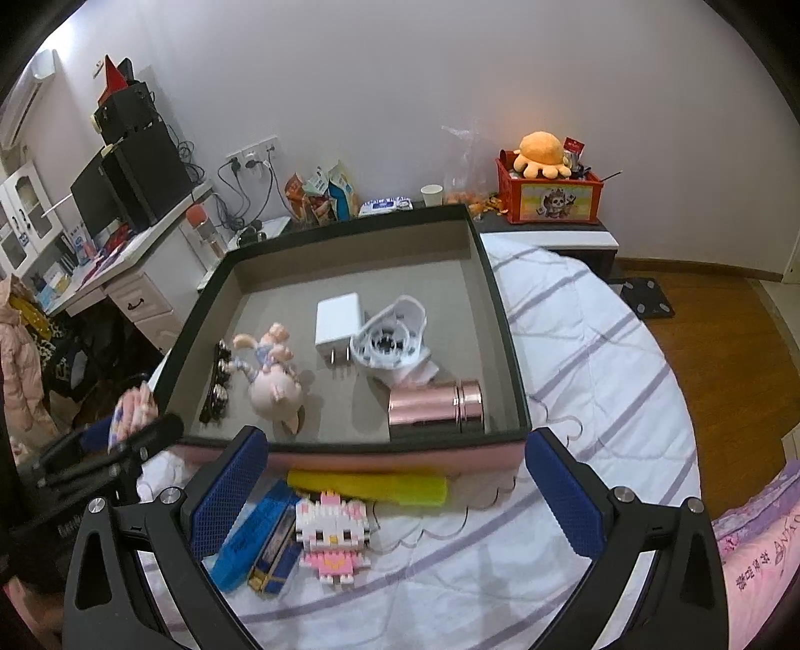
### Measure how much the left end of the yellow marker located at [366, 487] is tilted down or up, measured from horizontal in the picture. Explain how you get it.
Ends: left [287, 475]; right [447, 492]
Result: Up by 6°.

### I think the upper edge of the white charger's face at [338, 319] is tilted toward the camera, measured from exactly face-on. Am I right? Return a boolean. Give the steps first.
Normal (right, down, forward): x=-0.18, y=-0.66, z=-0.73
Result: False

